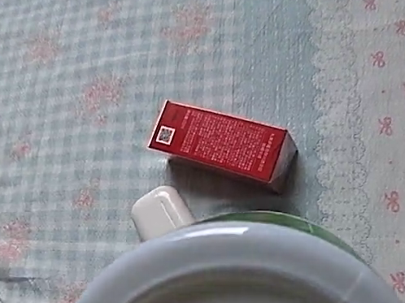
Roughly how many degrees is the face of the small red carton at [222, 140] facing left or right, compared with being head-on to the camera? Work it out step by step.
Normal (right, down, forward): (-0.37, -0.30, -0.88)
Result: 21 degrees left.
